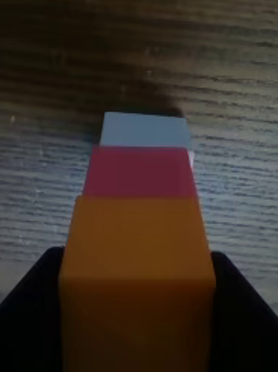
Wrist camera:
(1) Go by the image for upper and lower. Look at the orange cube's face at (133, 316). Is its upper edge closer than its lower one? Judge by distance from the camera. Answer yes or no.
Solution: yes
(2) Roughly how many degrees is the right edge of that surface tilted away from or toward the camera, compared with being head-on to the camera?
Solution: 0°
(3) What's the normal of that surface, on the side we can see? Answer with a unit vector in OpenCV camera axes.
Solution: x=0.02, y=0.37, z=-0.93
